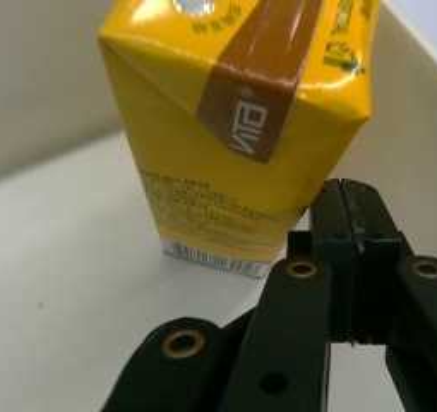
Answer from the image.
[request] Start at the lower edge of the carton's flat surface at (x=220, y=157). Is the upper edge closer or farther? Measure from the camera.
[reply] Closer.
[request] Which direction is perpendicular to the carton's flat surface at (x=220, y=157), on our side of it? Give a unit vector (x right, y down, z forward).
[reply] [-0.27, 0.88, -0.39]
